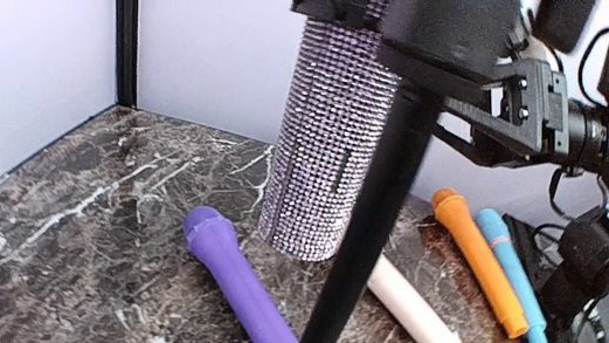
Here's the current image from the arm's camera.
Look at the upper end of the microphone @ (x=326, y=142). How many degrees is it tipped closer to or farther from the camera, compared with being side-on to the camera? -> 19° closer
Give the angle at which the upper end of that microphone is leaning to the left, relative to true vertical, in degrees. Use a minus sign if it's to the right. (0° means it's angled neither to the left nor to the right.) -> 1
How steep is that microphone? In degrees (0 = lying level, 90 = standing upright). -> 83°
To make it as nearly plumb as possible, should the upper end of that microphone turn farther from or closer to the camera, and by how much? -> turn it 7° closer to the camera
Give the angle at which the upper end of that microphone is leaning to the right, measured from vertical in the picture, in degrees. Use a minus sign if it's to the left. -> 14
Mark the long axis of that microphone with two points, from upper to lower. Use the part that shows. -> (x=352, y=25) and (x=295, y=257)
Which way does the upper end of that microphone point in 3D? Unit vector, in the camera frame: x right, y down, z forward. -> x=0.22, y=-0.90, z=-0.38
